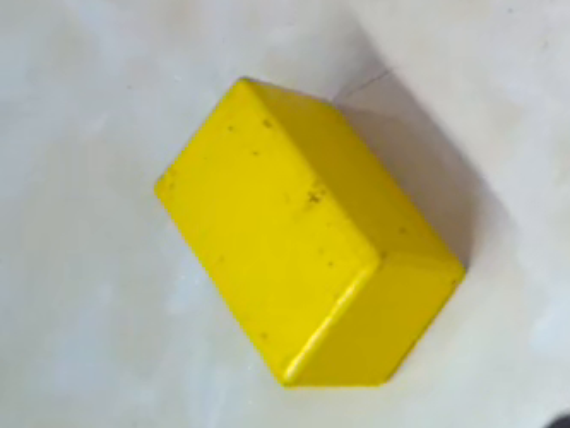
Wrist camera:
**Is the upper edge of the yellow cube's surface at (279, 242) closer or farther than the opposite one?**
farther

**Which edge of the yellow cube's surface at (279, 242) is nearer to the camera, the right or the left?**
the right edge

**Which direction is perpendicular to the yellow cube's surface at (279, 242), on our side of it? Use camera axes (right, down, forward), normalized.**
x=-0.67, y=-0.15, z=-0.73

